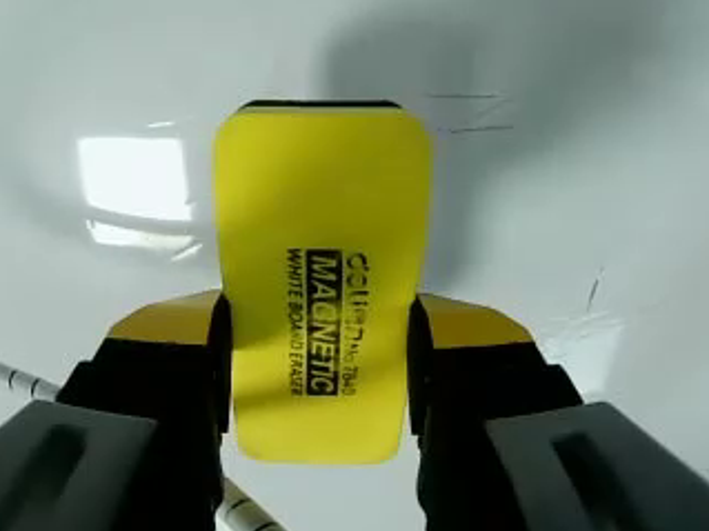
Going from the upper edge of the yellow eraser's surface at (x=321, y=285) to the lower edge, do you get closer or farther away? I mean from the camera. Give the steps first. Normal (right, down, forward): x=0.03, y=0.42, z=-0.91
Result: farther away
